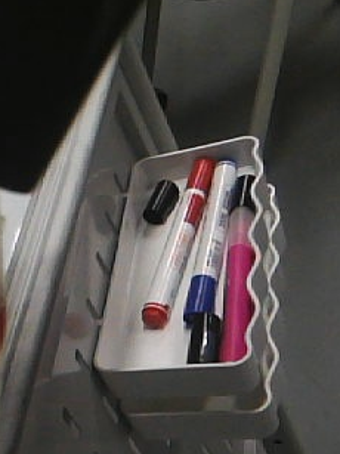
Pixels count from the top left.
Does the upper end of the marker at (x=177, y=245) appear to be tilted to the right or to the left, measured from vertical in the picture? Right
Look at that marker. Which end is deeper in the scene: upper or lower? Upper
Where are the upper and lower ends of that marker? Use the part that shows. (x=206, y=158) and (x=151, y=328)
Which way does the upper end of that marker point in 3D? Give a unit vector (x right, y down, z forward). [0.21, -0.70, 0.68]
